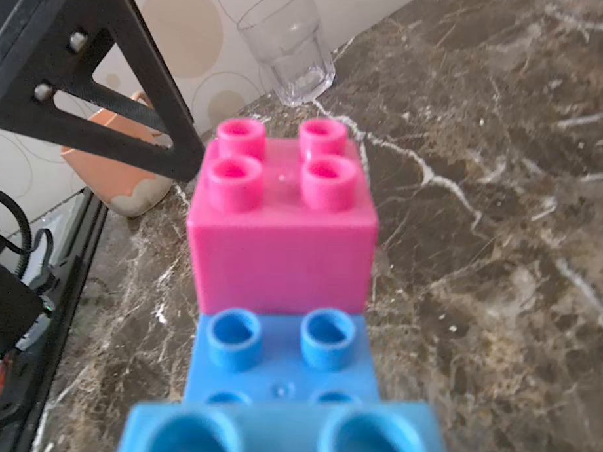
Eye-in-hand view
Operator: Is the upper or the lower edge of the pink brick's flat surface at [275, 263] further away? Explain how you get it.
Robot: Normal (right, down, forward): x=0.05, y=0.47, z=-0.88
Result: Lower
